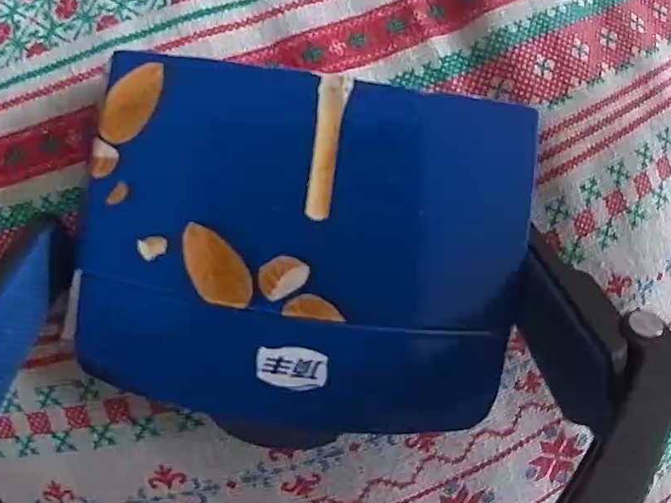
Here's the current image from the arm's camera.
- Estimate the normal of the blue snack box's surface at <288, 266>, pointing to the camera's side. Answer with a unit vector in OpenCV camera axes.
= (0.08, 0.07, -0.99)
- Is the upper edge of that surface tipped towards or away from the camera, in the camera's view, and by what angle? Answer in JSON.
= {"direction": "towards", "degrees": 6}
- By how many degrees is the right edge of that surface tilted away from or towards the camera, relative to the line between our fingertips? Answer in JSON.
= {"direction": "towards", "degrees": 3}
